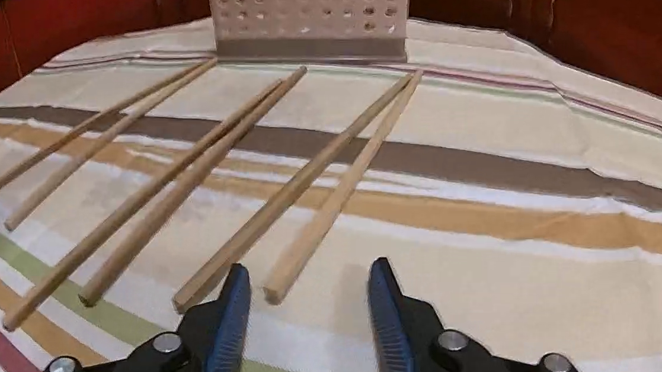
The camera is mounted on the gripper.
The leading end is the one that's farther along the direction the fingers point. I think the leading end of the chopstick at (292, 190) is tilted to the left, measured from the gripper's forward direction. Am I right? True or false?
false
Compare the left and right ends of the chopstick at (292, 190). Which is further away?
right
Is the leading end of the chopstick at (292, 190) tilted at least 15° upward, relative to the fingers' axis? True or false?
true
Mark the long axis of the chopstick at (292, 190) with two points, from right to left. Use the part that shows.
(410, 73) and (175, 308)
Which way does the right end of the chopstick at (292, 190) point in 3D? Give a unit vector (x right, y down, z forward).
[0.49, -0.55, 0.68]
